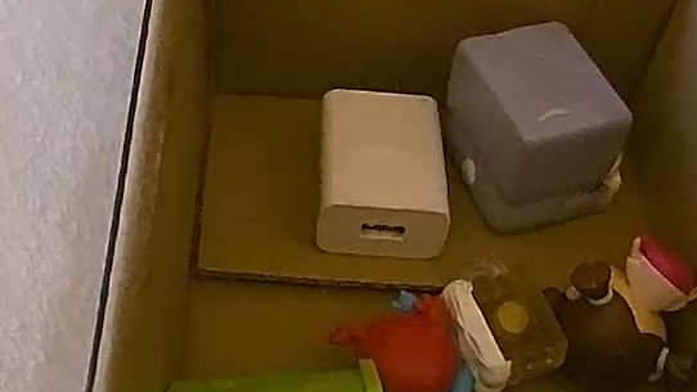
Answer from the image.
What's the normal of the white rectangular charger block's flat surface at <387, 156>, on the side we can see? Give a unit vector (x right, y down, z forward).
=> x=0.11, y=-0.60, z=-0.79
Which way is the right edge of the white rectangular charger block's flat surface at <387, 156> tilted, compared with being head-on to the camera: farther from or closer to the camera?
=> Farther from the camera
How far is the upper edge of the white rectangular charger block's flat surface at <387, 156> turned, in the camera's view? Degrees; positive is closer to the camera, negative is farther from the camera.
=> -40
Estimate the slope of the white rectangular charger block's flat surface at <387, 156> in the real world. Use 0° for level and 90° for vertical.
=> 5°
